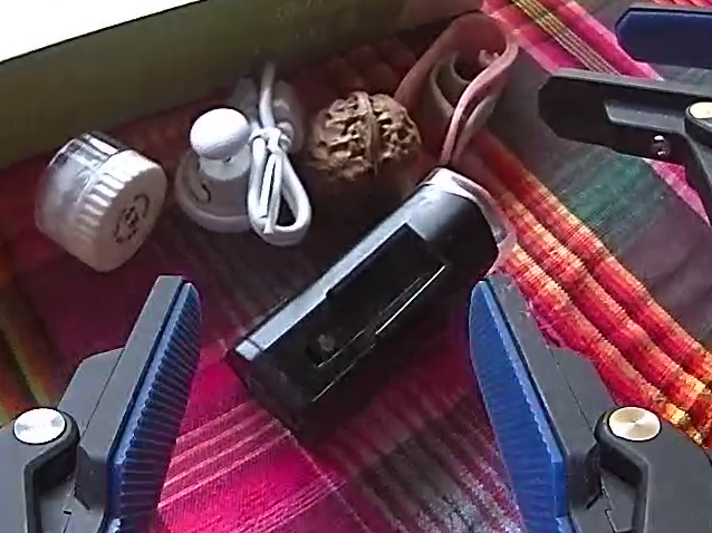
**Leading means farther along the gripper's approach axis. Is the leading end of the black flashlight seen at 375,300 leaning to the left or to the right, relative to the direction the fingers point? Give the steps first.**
Ends: right 488,195; left 258,401
Axis, left to right (right, down, forward): (0.70, -0.61, 0.38)
Fingers: (-0.04, -0.47, 0.88)
Result: To the right.

